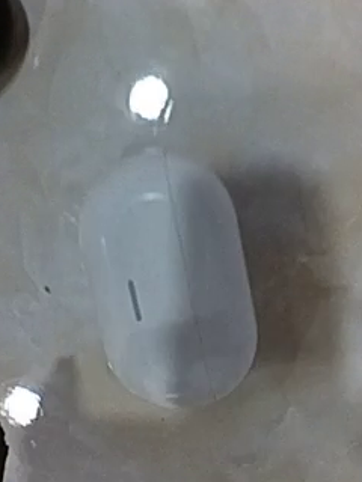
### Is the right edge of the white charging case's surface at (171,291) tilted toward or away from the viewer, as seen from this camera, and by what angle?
3° toward

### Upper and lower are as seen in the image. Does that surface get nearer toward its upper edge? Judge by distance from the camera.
Yes

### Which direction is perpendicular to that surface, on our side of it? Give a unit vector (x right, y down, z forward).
[-0.03, 0.15, -0.99]

